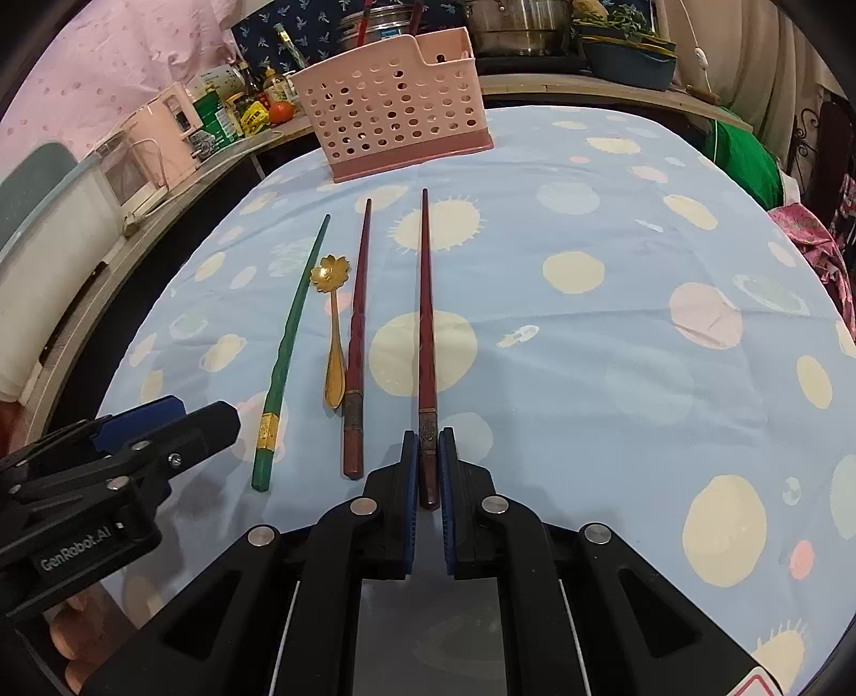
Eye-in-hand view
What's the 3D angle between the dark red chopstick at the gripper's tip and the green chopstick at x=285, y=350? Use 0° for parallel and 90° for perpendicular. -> 3°
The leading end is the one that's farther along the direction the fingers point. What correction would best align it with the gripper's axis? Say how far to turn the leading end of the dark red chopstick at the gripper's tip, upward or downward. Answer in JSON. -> {"turn": "down", "degrees": 39}
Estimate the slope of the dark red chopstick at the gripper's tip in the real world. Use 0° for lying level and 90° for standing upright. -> 1°
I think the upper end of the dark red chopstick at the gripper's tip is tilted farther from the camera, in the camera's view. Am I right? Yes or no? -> yes
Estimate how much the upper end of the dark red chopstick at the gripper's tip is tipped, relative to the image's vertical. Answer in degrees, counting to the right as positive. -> -1
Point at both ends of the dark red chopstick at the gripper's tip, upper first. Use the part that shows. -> x=424, y=189 and x=429, y=509
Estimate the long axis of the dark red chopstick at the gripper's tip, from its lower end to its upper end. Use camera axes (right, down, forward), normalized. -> [-0.01, -0.78, 0.62]
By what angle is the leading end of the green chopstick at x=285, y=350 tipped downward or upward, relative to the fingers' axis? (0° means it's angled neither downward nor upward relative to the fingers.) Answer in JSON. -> {"direction": "up", "degrees": 38}
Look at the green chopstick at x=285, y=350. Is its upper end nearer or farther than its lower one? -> farther
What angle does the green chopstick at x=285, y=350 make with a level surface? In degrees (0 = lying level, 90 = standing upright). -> 1°
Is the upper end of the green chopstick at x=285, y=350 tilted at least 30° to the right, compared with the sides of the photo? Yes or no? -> no
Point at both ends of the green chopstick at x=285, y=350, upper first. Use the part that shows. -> x=328, y=214 and x=259, y=491
